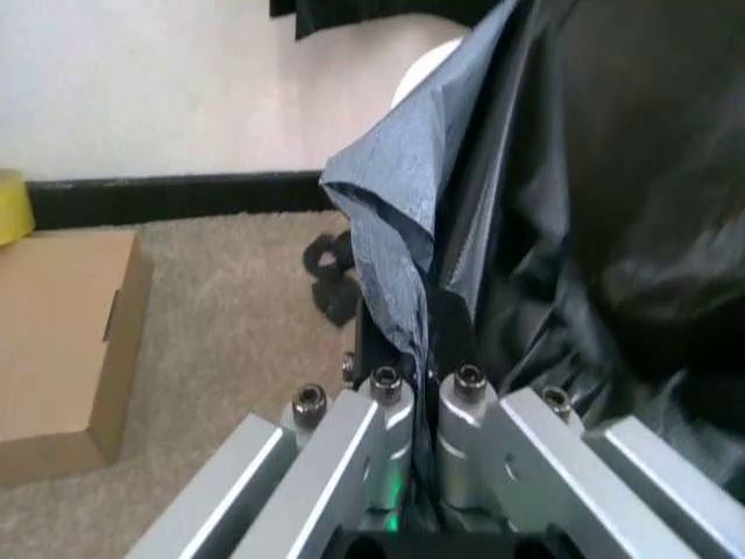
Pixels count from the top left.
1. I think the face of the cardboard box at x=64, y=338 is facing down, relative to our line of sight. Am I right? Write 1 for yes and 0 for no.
0
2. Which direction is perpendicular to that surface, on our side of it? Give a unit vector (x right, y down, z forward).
[0.14, -0.69, -0.71]
